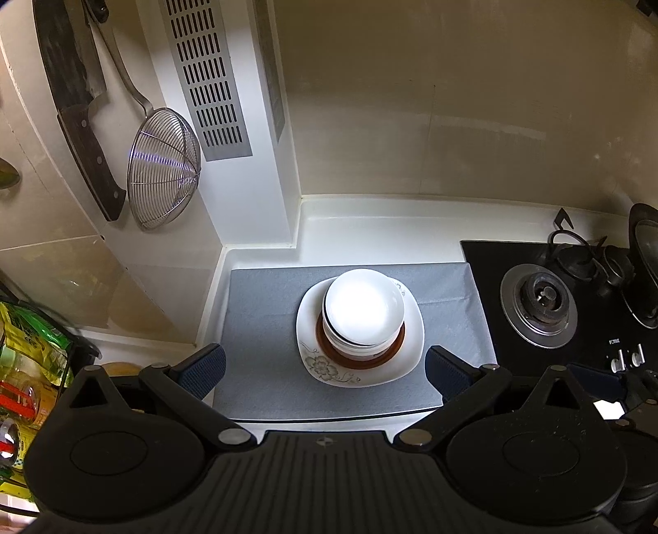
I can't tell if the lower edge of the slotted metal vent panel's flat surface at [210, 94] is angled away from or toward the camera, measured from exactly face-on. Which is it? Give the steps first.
Normal (right, down, forward): [-0.01, 0.79, -0.61]
Result: away
